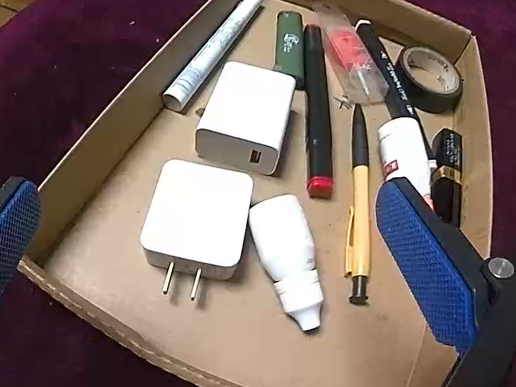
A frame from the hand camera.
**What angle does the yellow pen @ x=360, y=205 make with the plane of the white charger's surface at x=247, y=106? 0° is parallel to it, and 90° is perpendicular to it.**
1°

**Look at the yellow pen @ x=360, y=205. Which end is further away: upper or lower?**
upper

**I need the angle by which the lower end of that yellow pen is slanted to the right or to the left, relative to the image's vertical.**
left by 1°

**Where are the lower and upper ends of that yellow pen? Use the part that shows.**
x=356, y=304 and x=358, y=105

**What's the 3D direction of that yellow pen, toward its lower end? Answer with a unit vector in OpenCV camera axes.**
x=-0.13, y=0.87, z=-0.47

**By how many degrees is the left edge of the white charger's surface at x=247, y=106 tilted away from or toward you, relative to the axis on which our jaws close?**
toward by 3°

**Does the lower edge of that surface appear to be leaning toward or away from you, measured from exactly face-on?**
toward

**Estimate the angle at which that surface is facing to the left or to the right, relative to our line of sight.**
right by 11°

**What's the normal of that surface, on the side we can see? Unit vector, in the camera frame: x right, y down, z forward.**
x=0.17, y=-0.47, z=-0.87

